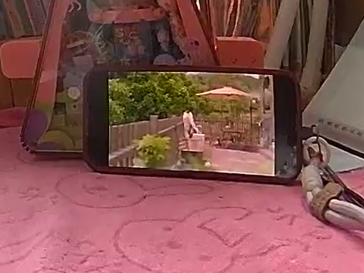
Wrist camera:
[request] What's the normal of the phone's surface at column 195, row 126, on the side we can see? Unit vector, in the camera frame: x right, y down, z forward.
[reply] x=-0.09, y=-0.13, z=-0.99
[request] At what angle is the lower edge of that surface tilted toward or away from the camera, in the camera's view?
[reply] 8° toward the camera
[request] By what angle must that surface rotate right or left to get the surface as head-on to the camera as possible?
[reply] Turn it 4° right
